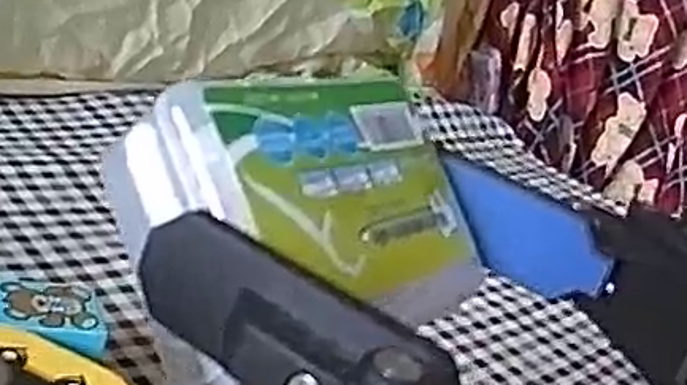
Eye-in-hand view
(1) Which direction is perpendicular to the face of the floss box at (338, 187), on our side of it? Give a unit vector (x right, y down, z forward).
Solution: x=0.72, y=-0.47, z=-0.51
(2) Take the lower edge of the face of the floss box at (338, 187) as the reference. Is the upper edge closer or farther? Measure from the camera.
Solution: farther
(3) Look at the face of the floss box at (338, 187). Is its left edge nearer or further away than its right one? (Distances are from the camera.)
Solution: nearer
